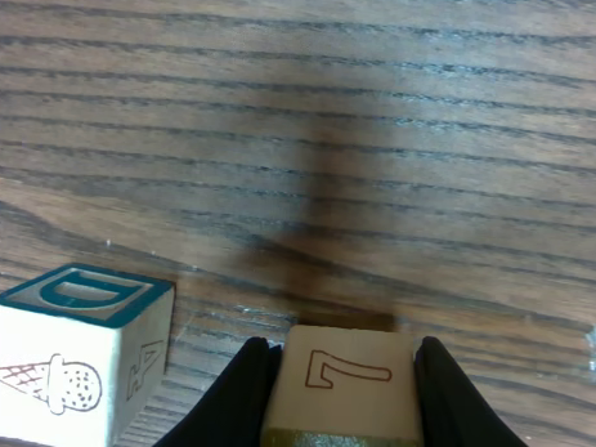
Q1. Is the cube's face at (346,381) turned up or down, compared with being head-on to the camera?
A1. up

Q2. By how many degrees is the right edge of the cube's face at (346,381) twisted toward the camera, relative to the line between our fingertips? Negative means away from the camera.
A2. -3

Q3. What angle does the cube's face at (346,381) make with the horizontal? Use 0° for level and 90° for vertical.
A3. 74 deg

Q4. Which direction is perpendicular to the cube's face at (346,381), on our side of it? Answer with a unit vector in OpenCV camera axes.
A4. (0.02, -0.89, -0.45)

